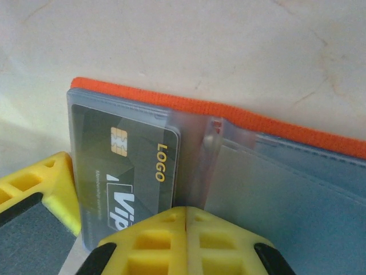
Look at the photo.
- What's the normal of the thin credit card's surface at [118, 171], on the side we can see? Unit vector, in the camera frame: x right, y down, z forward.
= [-0.41, 0.25, -0.88]
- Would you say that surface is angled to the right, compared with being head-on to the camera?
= no
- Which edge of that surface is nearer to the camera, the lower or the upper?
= upper
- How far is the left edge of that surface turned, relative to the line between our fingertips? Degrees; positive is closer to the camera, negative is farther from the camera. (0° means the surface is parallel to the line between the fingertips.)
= -24
